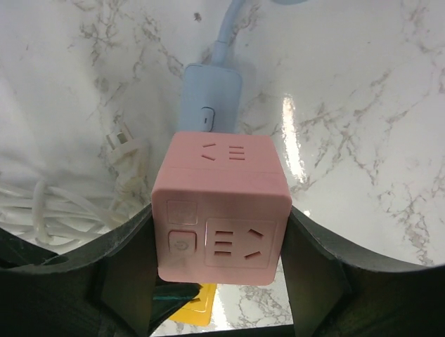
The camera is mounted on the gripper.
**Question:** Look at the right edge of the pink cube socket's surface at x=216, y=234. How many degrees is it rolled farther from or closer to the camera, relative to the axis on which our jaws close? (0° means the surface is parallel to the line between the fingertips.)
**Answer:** Closer by 2°

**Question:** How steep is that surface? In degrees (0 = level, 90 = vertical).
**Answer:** 7°

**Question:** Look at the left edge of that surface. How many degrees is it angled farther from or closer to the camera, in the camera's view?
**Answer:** Farther by 3°

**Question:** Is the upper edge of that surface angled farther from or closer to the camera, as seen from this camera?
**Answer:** Closer

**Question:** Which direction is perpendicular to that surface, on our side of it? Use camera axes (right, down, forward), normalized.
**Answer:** (-0.03, 0.42, -0.91)

